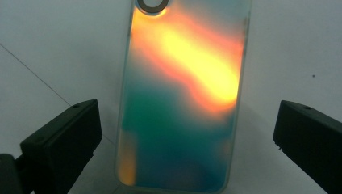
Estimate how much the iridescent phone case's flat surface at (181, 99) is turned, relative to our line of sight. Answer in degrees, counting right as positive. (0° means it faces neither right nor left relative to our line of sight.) 4
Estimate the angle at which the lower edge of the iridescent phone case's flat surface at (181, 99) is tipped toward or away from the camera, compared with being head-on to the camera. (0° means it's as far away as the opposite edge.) 3° away
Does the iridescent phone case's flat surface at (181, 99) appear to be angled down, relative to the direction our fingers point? No
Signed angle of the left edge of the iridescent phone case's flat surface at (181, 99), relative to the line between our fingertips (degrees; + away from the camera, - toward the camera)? 0
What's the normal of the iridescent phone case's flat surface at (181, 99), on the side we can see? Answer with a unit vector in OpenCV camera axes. [0.01, 0.04, -1.00]
